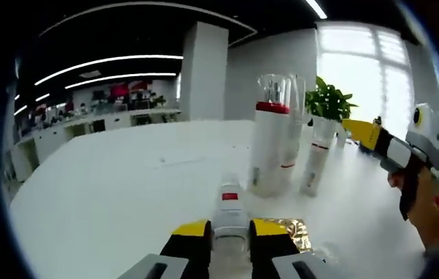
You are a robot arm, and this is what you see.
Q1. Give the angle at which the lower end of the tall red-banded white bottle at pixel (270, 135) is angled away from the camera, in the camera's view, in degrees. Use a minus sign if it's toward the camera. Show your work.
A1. Ends: lower (259, 196); upper (277, 74)
Axis, upper to lower (right, down, forward): (-0.09, 0.98, 0.17)
Result: 7

